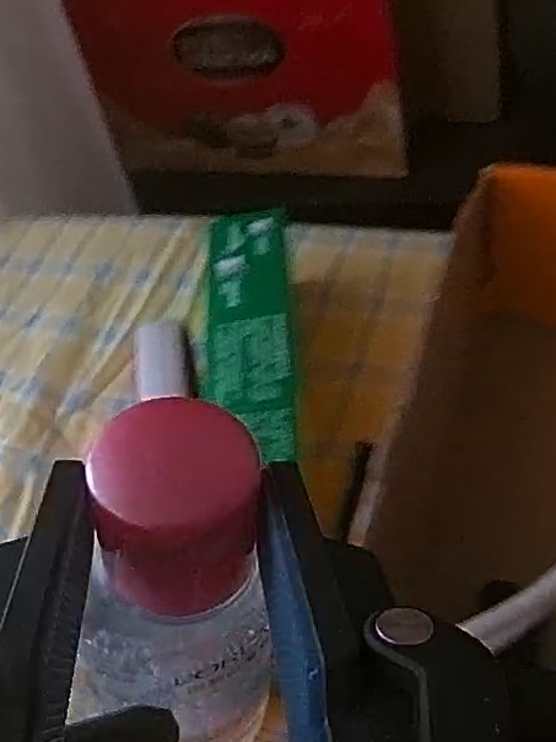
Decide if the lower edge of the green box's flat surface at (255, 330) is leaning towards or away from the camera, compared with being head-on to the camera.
Towards the camera.

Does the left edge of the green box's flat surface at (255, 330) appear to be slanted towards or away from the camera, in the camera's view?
Away from the camera.

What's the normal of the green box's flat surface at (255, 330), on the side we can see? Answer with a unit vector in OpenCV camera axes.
[-0.19, -0.61, -0.77]

